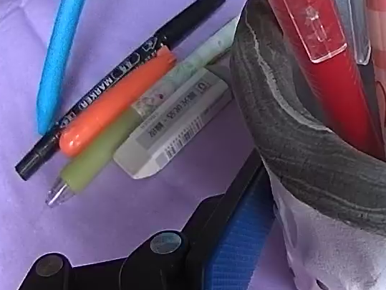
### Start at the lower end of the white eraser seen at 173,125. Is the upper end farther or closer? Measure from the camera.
Farther

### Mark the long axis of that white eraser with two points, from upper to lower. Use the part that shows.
220,76 and 127,174

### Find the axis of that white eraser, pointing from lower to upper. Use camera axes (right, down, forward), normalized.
x=0.67, y=-0.70, z=0.24

